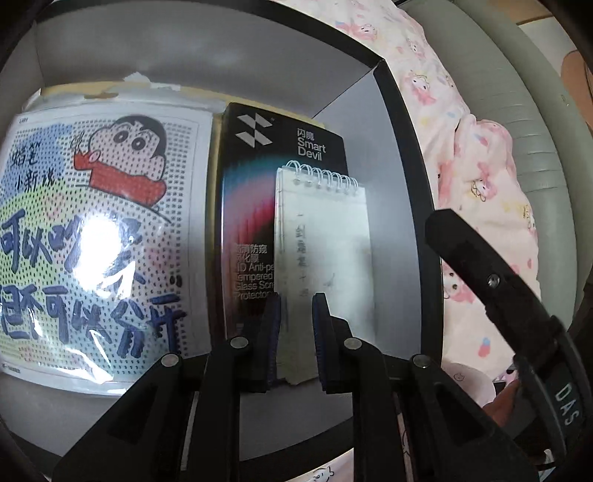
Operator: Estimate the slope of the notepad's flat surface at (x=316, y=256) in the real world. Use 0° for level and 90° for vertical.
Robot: 4°.
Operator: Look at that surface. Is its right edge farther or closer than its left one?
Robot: Farther.
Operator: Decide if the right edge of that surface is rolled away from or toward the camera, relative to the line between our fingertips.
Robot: Away.
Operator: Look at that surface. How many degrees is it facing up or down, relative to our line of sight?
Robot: 5° up.
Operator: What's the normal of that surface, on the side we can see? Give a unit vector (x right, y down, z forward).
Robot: (0.45, -0.13, -0.89)
